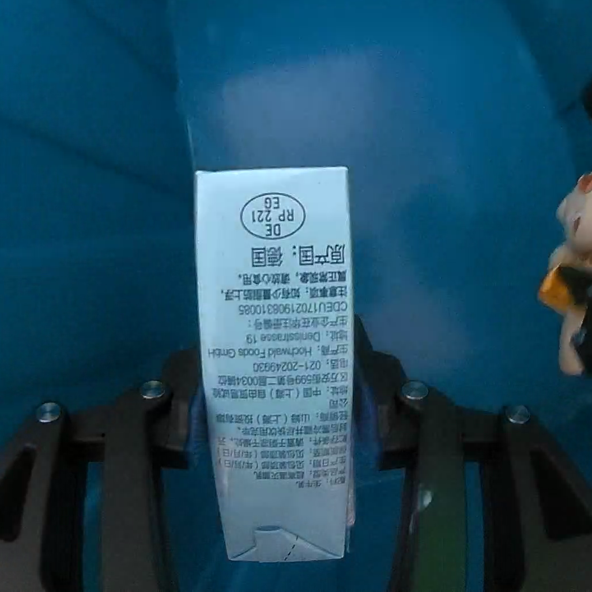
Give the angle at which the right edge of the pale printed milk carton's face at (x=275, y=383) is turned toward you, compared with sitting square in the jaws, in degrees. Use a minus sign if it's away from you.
1
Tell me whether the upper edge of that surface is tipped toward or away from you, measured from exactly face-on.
Toward me
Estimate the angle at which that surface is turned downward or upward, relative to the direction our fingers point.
Upward by 19°
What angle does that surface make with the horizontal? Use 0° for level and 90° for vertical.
10°
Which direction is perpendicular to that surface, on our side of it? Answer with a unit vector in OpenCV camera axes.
x=0.04, y=0.12, z=-0.99
